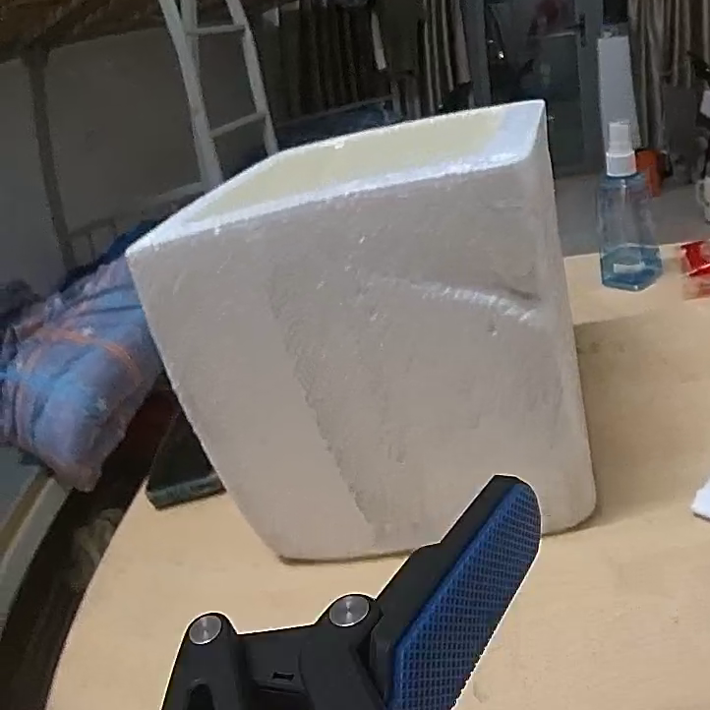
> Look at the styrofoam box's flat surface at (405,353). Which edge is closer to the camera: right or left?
Right.
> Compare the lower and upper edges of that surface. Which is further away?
Lower.
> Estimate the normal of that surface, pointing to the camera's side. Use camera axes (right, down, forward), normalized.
[-0.26, 0.50, -0.83]
